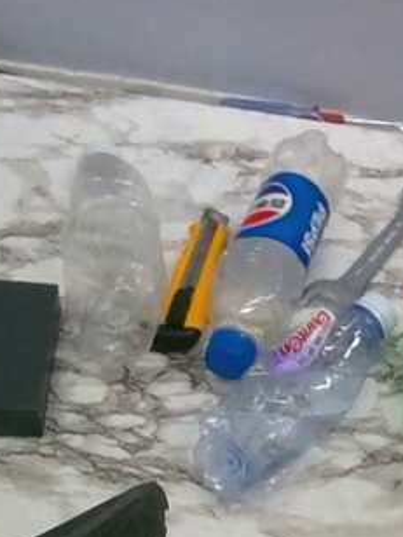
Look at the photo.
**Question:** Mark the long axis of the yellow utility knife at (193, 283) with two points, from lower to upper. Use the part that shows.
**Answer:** (171, 356) and (215, 209)

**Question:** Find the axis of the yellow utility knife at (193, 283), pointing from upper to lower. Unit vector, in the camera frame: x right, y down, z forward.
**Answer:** [-0.21, 0.66, -0.72]

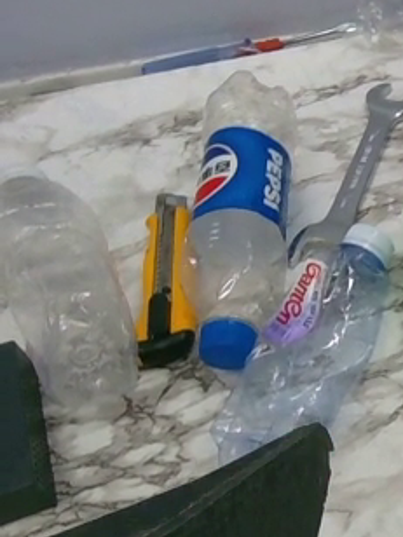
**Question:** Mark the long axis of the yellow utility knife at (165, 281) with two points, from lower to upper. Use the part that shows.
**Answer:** (164, 367) and (166, 194)

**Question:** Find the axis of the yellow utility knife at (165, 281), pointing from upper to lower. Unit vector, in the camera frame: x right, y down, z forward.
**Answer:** [0.00, 0.72, -0.69]

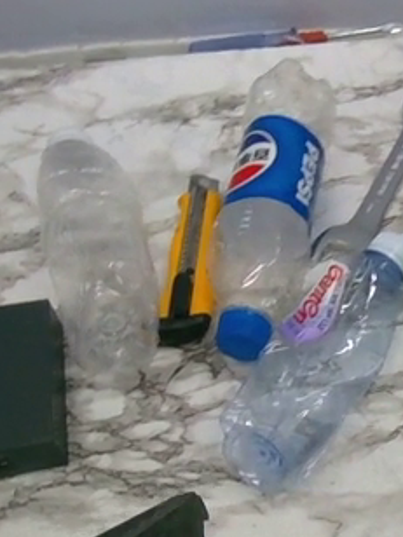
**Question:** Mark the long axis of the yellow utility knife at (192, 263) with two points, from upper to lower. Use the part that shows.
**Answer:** (201, 175) and (183, 348)

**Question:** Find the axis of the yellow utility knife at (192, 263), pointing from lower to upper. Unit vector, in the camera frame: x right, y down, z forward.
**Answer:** [0.09, -0.72, 0.69]

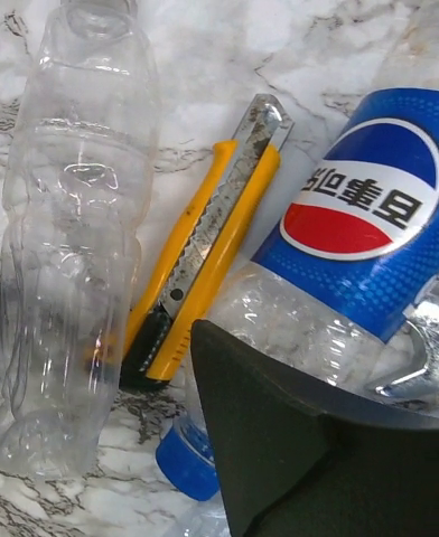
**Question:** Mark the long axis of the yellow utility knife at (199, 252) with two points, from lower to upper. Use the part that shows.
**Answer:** (131, 392) and (273, 96)

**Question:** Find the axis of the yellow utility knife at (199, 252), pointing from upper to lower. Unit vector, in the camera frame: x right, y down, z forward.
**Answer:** [-0.42, 0.91, -0.05]

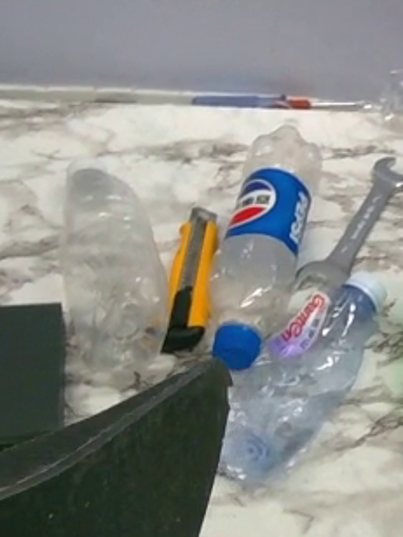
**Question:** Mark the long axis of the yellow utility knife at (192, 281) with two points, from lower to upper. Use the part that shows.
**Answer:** (182, 354) and (203, 208)

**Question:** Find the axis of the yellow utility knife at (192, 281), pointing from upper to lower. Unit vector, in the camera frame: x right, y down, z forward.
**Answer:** [-0.09, 0.70, -0.71]

